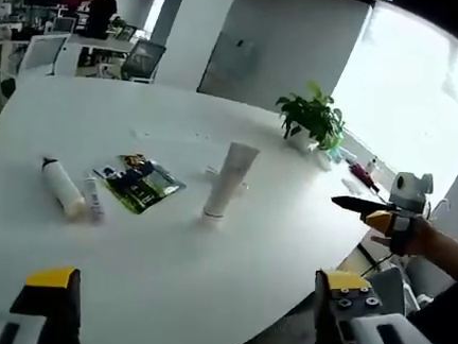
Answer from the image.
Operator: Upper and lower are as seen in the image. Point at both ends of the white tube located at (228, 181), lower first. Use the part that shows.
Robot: (208, 217) and (247, 144)
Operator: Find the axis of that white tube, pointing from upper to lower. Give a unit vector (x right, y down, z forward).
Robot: x=-0.41, y=0.80, z=0.43
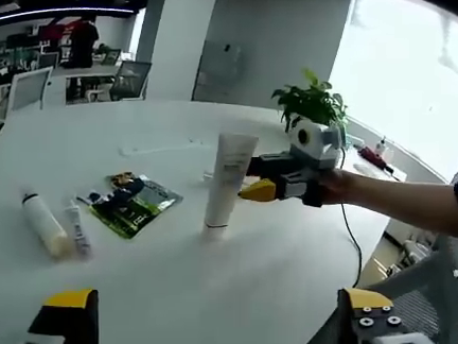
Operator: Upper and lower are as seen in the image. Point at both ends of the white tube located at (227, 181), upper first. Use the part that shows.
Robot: (241, 132) and (213, 229)
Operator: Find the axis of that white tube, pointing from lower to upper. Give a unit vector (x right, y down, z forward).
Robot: x=0.25, y=-0.87, z=-0.42
